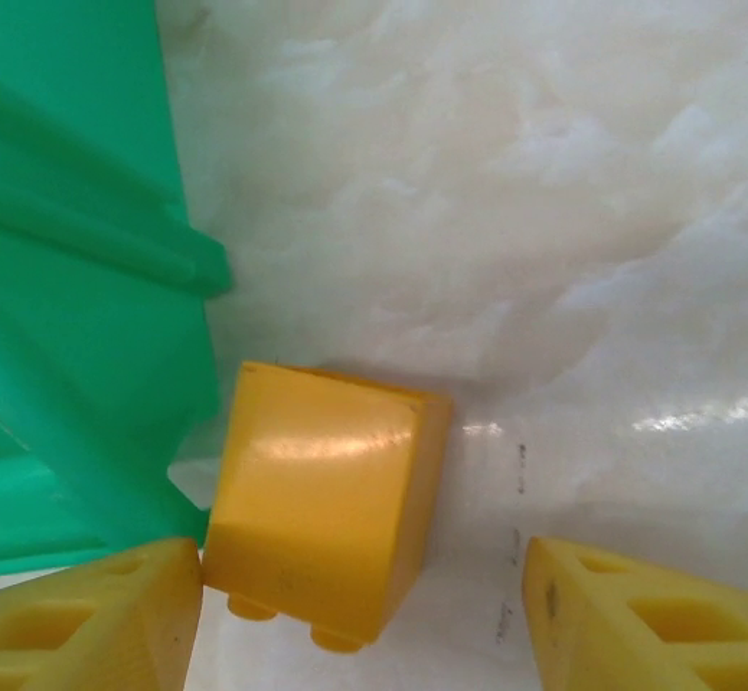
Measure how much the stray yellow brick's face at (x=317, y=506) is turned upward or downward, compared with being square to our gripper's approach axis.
29° up

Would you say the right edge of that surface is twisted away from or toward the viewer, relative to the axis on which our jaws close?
toward

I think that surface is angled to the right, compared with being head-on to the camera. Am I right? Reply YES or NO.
NO

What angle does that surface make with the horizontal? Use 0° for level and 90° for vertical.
2°

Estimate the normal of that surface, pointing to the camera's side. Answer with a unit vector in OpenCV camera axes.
(-0.25, -0.07, -0.97)

